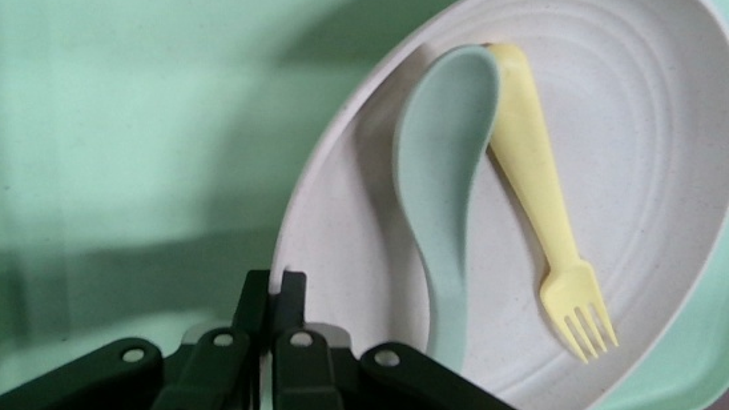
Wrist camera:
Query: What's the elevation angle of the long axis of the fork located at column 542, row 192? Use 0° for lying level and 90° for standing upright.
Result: 1°.
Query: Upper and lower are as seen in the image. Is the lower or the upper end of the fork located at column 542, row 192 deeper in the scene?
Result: Lower.
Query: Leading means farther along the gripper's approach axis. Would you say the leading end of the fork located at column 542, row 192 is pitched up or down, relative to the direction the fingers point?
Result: Down.
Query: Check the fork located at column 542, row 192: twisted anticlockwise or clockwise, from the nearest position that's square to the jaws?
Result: Anticlockwise.
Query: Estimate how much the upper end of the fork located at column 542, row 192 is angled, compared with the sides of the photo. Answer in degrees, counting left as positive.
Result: 17
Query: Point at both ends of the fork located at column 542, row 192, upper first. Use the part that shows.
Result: column 497, row 42 and column 592, row 362
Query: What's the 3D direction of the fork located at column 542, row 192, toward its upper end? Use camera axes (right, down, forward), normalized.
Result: [-0.36, -0.77, -0.53]
